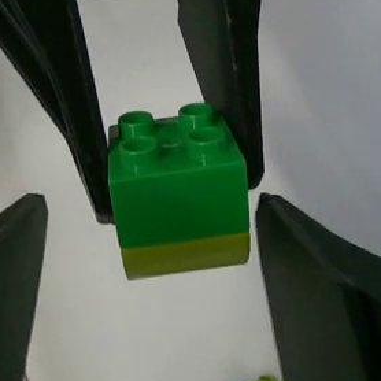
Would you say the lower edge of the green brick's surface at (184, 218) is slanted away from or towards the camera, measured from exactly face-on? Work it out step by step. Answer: Normal (right, down, forward): x=0.12, y=0.47, z=-0.88
Result: Away from the camera
